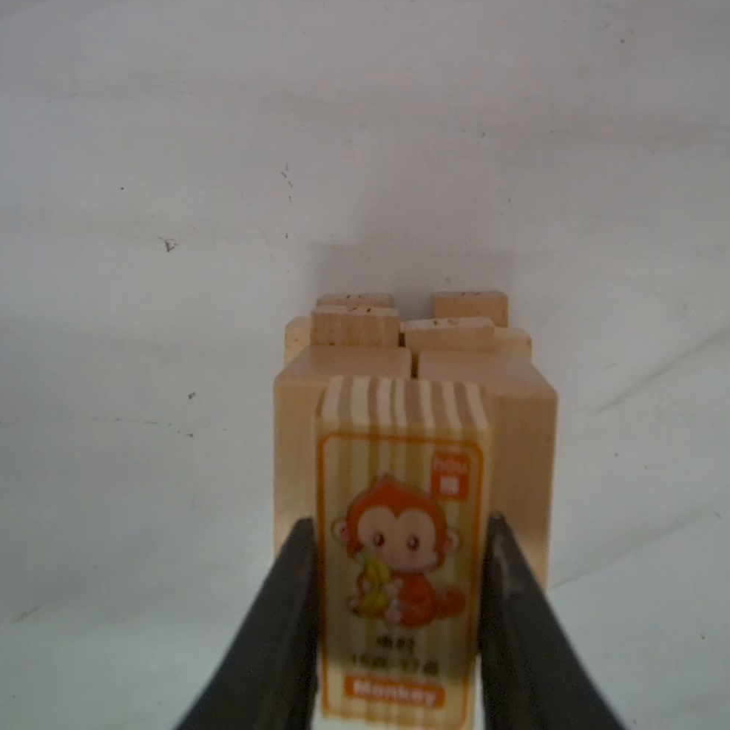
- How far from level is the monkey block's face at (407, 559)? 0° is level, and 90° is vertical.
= 4°.
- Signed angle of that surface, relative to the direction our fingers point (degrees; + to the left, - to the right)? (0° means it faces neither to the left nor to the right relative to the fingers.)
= 4
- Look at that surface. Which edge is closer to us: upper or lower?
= Upper.
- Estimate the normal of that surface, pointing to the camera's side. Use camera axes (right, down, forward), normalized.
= [-0.12, 0.33, -0.94]
